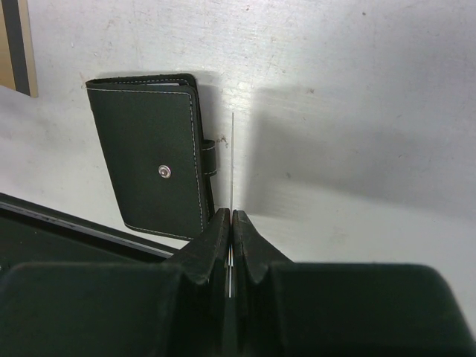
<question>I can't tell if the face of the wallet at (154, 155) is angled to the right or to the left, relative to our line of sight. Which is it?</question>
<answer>Left</answer>
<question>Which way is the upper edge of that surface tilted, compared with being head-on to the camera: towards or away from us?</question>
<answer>Towards</answer>
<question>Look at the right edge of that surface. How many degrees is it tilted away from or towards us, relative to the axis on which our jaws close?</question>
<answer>21° towards</answer>
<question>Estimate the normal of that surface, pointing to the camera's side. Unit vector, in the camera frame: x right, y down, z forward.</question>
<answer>(-0.34, 0.43, -0.84)</answer>
